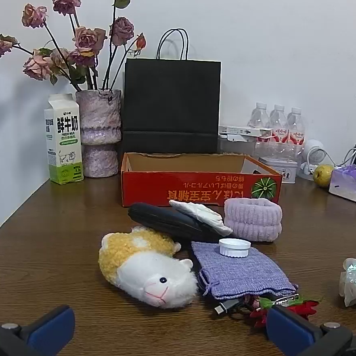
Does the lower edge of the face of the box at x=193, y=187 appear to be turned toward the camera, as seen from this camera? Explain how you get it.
Normal (right, down, forward): [0.13, 0.28, -0.95]
Result: no

